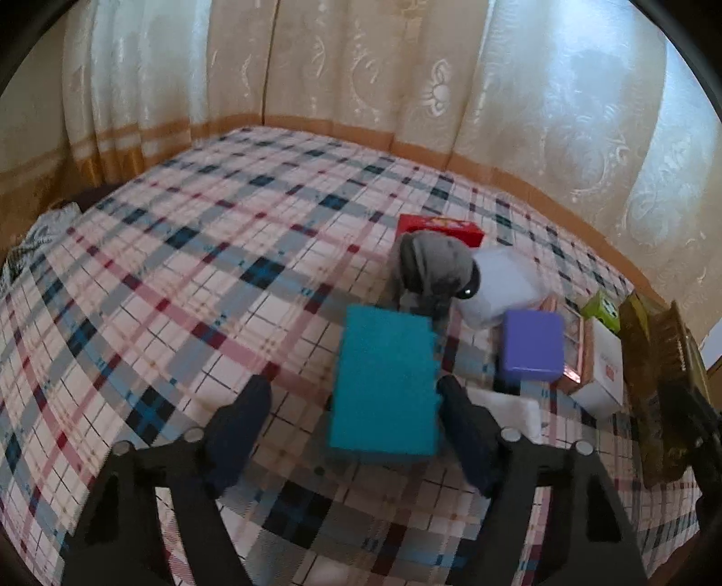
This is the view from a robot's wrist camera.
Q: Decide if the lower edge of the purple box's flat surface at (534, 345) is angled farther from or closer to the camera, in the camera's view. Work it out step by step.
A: Normal (right, down, forward): (-0.25, -0.50, -0.83)
Result: closer to the camera
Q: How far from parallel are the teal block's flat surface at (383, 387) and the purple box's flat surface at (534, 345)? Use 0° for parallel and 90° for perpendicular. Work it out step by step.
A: Normal (right, down, forward): (0.11, -0.65, -0.75)
Other normal: (-0.25, -0.50, -0.83)
Result: 23°
